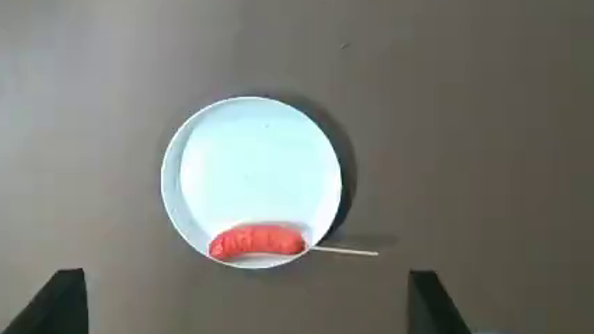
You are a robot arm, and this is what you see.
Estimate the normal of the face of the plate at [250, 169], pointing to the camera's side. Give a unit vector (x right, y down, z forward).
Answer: [-0.03, 0.33, -0.94]
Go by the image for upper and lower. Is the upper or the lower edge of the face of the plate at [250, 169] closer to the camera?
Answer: Upper
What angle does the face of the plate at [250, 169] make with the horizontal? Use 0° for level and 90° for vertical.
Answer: 1 degree
